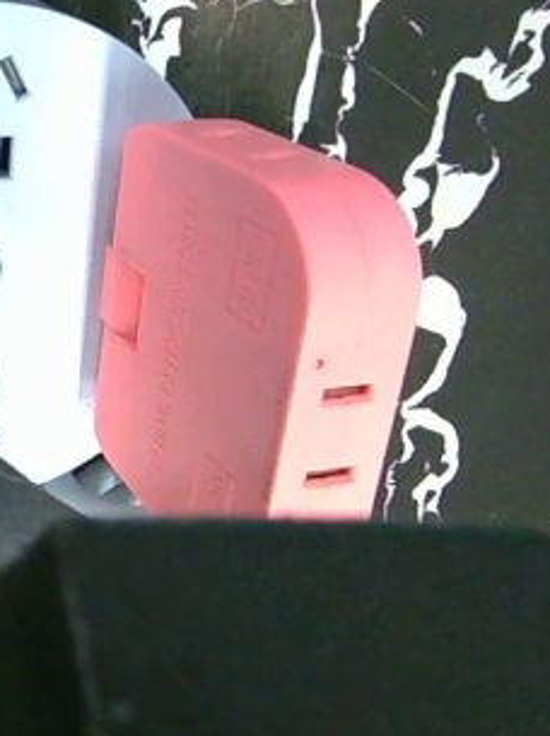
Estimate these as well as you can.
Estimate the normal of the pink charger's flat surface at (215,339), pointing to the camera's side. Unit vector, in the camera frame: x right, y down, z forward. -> [-0.83, 0.14, -0.55]
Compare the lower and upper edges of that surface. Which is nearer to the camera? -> Upper.
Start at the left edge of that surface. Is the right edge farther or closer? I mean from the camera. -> Closer.
